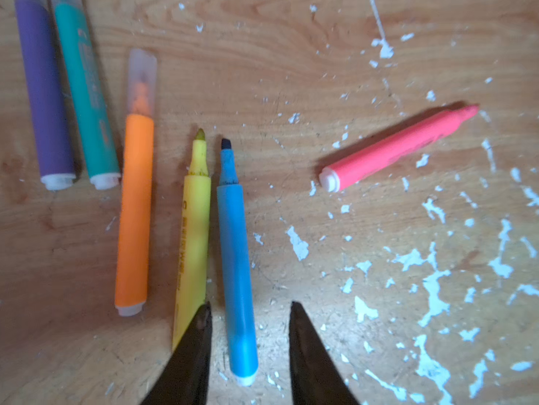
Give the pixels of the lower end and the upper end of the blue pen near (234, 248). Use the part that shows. (245, 386) and (226, 138)
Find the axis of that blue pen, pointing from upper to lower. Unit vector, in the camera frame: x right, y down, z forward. [0.09, 1.00, -0.01]
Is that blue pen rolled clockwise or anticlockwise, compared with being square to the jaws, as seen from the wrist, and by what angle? 6 degrees anticlockwise
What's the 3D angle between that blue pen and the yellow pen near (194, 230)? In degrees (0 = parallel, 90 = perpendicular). 9 degrees
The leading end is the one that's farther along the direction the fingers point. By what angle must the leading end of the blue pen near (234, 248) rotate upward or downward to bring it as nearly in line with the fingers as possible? turn it 57 degrees down
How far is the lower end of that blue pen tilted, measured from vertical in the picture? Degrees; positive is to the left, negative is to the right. -4
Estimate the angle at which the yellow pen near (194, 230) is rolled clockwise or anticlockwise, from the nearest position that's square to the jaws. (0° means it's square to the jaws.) 5 degrees clockwise
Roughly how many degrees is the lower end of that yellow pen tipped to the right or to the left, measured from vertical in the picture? 5 degrees left
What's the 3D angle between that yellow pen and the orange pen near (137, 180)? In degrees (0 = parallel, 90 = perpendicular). 4 degrees
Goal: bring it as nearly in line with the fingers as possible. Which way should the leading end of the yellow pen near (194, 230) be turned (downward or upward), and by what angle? turn it 56 degrees down
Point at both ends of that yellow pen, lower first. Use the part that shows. (184, 348) and (202, 129)
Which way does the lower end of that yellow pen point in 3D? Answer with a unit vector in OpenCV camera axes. [-0.06, 1.00, -0.03]
